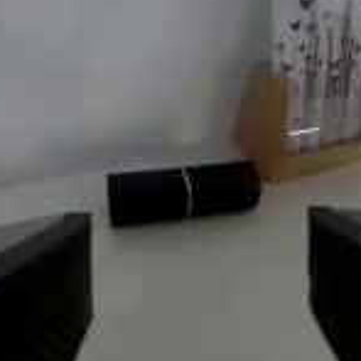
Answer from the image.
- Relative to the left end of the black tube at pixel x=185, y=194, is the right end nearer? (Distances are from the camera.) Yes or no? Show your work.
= Ends: right x=261, y=181; left x=107, y=204
Axis, left to right (right, down, forward): [0.96, -0.13, 0.23]
Result: No.
